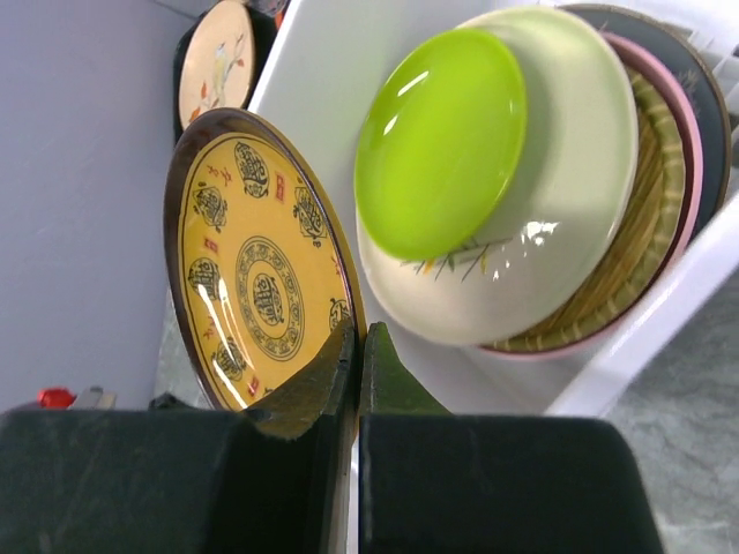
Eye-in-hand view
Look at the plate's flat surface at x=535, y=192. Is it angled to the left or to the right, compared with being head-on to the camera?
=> left
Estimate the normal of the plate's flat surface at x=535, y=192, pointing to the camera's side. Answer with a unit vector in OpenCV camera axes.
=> [-0.76, -0.06, -0.64]
